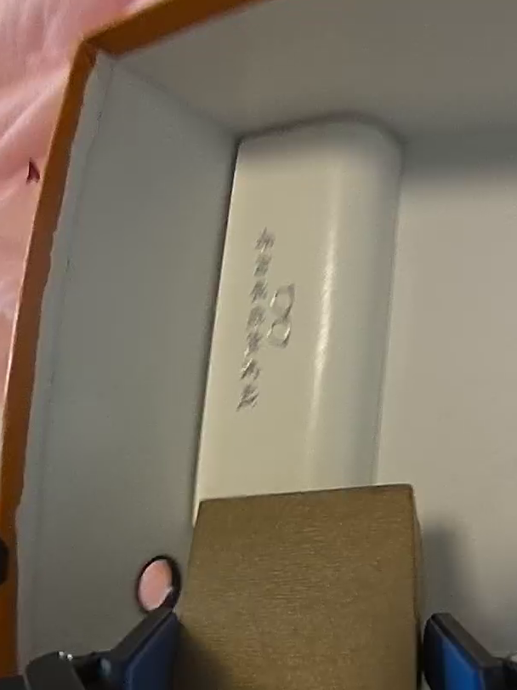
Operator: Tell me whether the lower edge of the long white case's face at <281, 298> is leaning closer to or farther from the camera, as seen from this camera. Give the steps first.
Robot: Normal (right, down, forward): [-0.52, -0.10, -0.85]
Result: Closer
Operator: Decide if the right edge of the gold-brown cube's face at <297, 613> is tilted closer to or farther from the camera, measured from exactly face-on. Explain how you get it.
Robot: Normal (right, down, forward): [-0.28, -0.68, -0.68]
Result: Closer
